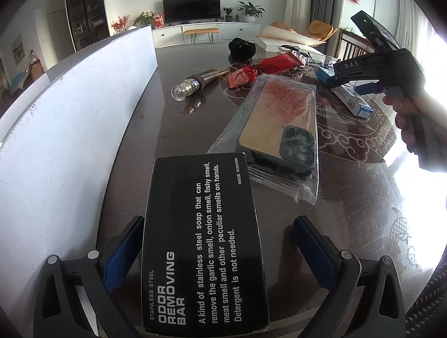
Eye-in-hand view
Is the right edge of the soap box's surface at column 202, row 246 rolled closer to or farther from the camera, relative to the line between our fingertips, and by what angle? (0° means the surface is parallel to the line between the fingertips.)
closer by 1 deg

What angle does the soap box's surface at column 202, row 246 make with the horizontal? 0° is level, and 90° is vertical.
2 deg

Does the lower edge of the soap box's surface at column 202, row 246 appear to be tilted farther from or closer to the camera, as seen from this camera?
closer

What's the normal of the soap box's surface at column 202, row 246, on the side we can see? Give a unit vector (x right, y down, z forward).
(0.01, -0.62, -0.79)

